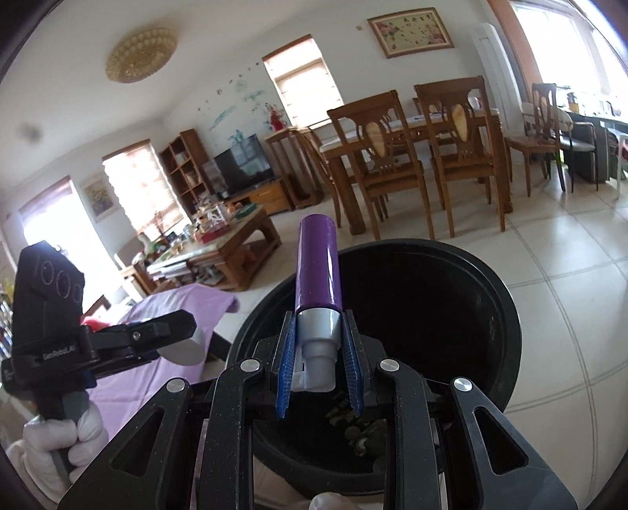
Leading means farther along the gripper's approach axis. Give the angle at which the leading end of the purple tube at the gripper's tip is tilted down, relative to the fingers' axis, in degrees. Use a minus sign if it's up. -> -30
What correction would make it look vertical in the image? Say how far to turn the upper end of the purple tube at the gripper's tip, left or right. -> Turn it 1° left
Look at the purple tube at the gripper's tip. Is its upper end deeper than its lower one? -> Yes
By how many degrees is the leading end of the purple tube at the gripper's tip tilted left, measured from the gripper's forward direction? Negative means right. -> -2
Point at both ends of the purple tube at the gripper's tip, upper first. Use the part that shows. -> (319, 213) and (317, 313)
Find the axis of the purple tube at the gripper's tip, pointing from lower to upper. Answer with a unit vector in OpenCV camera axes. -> x=0.03, y=-0.68, z=0.73
